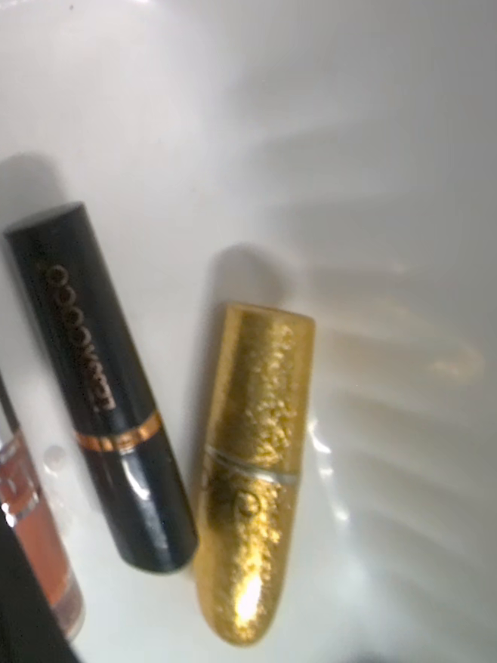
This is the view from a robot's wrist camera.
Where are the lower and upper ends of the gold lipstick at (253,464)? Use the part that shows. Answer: (234,644) and (269,308)
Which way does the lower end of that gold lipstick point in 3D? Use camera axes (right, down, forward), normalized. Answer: (-0.14, 0.98, 0.14)
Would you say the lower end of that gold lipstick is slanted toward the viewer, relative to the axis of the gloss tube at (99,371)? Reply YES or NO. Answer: YES
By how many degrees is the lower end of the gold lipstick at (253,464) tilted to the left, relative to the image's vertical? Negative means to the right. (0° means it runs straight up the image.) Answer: 6
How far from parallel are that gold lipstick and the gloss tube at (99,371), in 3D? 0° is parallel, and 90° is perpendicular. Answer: 26 deg
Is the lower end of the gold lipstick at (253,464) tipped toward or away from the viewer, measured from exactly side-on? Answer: Away
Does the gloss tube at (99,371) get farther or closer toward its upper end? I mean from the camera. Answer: Closer
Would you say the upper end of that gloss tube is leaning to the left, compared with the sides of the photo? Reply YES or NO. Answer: YES
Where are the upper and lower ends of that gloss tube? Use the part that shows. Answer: (45,211) and (166,572)
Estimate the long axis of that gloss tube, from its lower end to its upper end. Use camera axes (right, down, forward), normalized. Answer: (-0.21, -0.89, -0.41)
